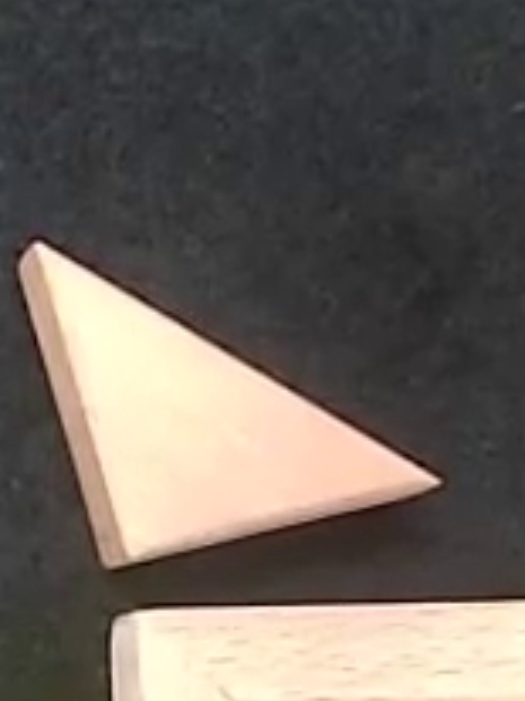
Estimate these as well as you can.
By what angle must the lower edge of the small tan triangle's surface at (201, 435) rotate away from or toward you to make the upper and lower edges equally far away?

Turn it 16° away from me.

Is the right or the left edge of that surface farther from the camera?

Right.

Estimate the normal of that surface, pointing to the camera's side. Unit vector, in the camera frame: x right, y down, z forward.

[0.37, -0.30, -0.88]

